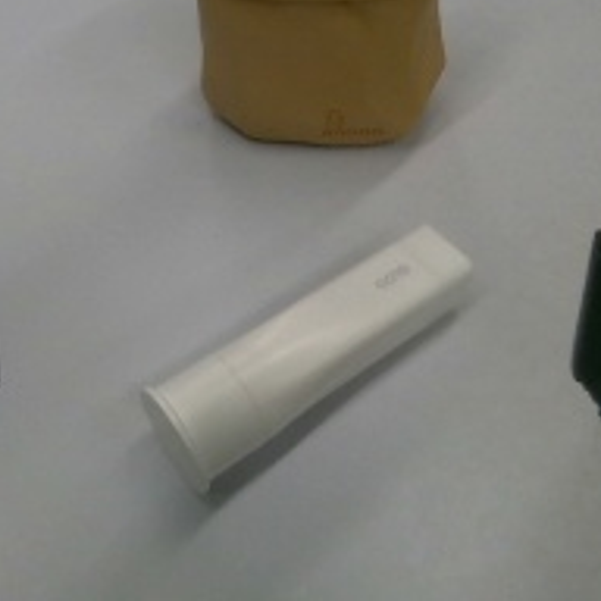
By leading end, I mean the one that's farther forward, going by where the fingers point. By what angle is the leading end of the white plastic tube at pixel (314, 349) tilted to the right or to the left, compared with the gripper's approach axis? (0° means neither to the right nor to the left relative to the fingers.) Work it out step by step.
Ends: right (465, 253); left (165, 443)
Axis, left to right (right, down, forward): x=0.77, y=-0.46, z=0.45
Fingers: x=-0.12, y=-0.40, z=0.91
Result: 59 degrees right
